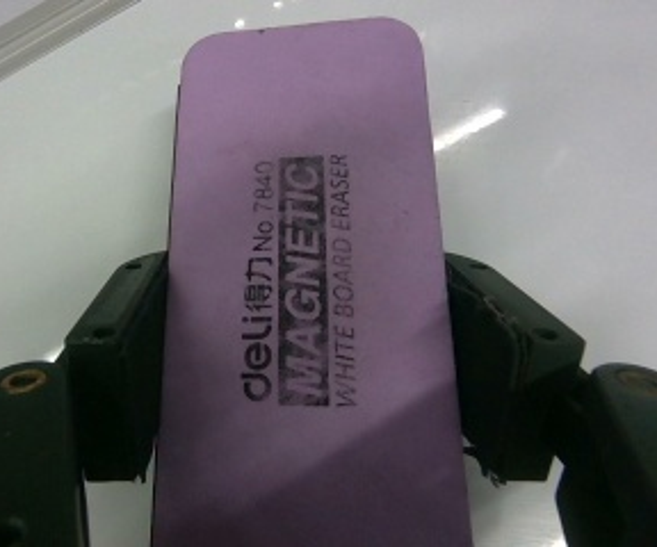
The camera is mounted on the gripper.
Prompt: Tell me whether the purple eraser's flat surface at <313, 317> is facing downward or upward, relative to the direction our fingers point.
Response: up

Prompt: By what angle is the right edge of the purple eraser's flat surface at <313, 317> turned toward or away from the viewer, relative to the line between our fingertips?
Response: 7 degrees toward

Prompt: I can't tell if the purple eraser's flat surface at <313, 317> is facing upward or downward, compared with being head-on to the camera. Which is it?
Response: up

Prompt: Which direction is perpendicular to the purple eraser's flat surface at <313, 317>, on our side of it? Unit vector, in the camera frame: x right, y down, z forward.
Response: [0.03, -0.24, -0.97]

